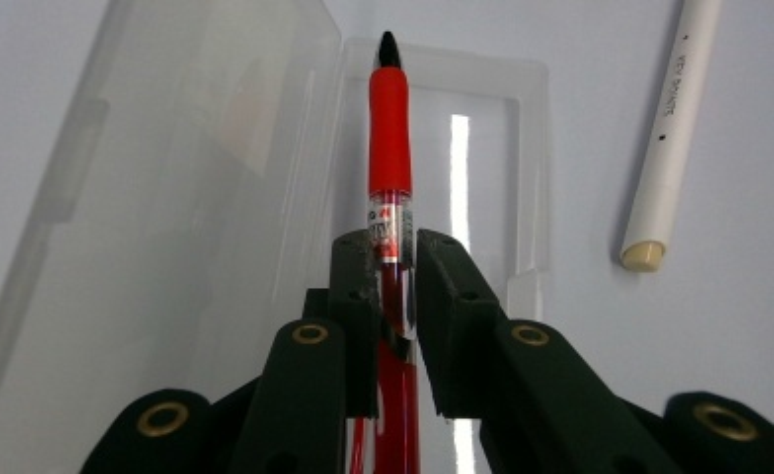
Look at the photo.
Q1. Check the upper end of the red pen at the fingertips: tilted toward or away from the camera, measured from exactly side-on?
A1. away from the camera

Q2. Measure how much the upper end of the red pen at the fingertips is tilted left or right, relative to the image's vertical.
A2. 2 deg left

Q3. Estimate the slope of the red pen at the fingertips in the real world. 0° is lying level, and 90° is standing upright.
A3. 3 deg

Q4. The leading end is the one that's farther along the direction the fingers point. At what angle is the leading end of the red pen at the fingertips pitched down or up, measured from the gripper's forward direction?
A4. 59 deg up

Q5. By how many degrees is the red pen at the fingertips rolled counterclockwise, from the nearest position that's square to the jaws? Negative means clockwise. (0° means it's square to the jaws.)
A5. 1

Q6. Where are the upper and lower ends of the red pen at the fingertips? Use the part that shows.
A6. (x=386, y=32) and (x=403, y=473)

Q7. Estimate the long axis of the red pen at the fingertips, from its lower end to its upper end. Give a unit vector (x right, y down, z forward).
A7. (-0.03, -0.97, 0.23)

